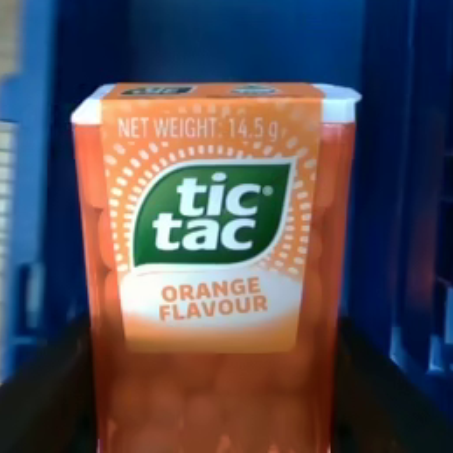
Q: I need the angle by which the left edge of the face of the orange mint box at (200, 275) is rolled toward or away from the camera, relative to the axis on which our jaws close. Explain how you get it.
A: Normal (right, down, forward): x=0.05, y=0.32, z=-0.94
Line between the fingertips: x=1.00, y=0.03, z=0.03
Result: Toward by 2°
